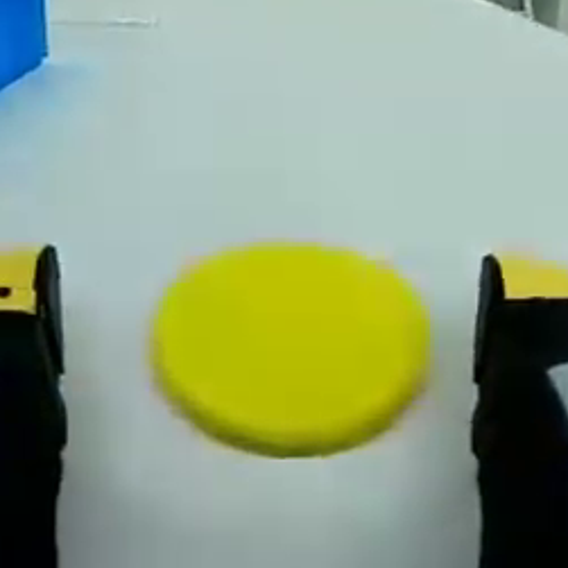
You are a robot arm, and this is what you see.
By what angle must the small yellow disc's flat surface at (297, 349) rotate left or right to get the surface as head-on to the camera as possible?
Turn it 3 degrees left
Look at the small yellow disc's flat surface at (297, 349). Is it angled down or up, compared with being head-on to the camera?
Up
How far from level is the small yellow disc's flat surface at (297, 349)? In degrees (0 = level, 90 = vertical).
4 degrees
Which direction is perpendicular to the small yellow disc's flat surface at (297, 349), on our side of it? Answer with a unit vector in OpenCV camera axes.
x=0.02, y=-0.68, z=-0.73
